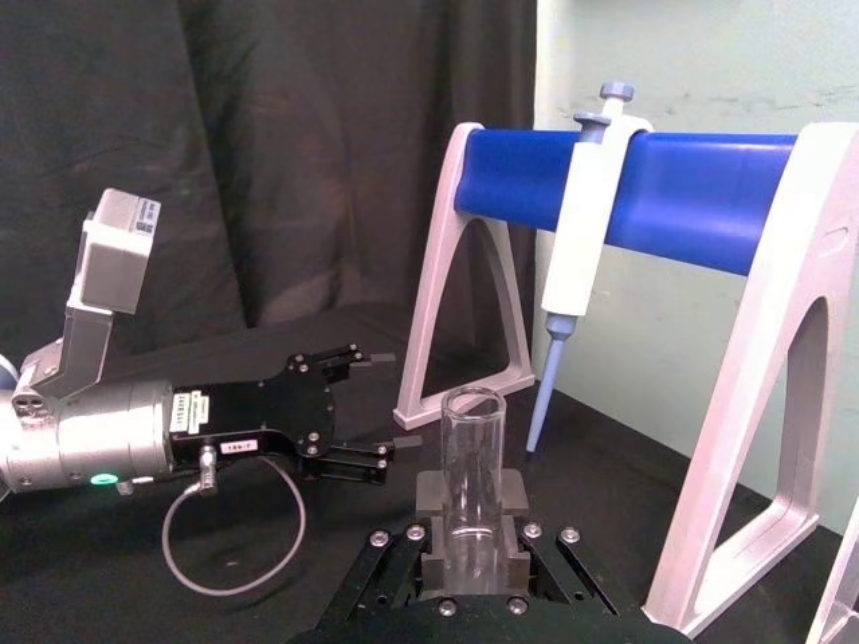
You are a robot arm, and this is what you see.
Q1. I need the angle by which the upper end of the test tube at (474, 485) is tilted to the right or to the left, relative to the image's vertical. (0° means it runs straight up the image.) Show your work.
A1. Ends: upper (474, 387); lower (474, 594)
Result: 0 deg

